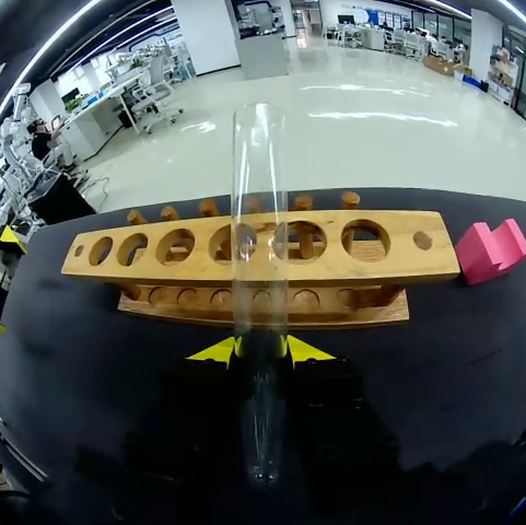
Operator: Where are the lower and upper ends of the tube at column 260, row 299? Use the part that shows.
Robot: column 264, row 489 and column 260, row 104
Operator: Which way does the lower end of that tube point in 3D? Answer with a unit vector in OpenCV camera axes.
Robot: x=0.01, y=1.00, z=-0.05
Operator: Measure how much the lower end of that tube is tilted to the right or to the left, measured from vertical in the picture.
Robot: Right by 1°
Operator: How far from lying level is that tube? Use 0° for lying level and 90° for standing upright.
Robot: 27°
